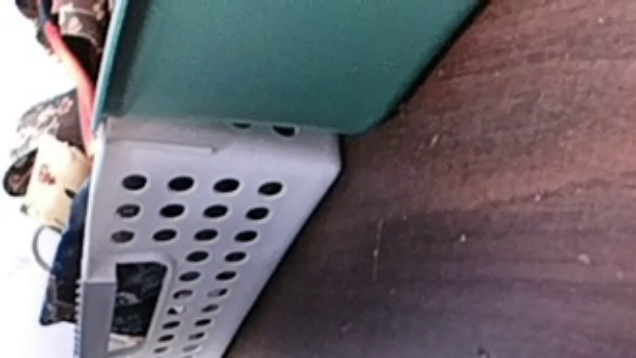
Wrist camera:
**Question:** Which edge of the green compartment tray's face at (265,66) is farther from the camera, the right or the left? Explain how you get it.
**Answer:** Normal (right, down, forward): x=0.16, y=0.82, z=-0.55
Result: the right edge

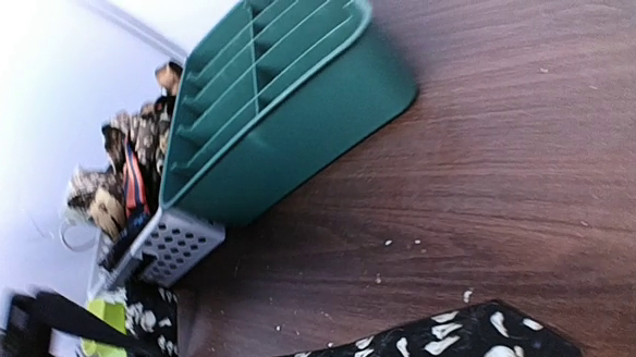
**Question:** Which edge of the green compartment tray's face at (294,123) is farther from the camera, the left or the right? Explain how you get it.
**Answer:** Normal (right, down, forward): x=0.24, y=0.75, z=-0.62
Result: the right edge

